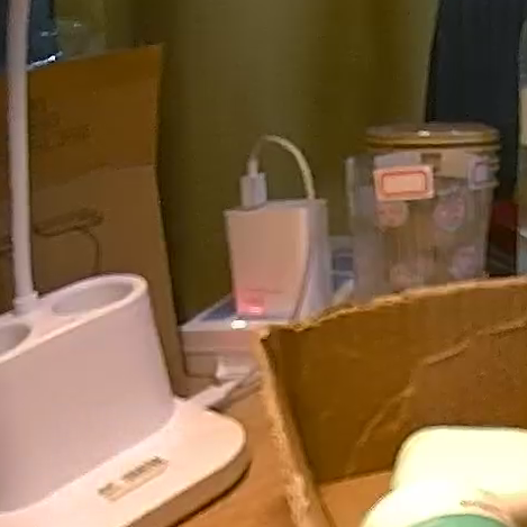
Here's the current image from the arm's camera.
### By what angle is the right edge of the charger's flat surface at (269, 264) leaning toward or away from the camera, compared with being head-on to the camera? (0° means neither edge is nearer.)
30 deg toward.

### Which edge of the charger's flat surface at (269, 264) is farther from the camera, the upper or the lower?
Lower.

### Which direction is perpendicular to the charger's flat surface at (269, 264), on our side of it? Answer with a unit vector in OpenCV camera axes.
x=-0.50, y=0.17, z=-0.85

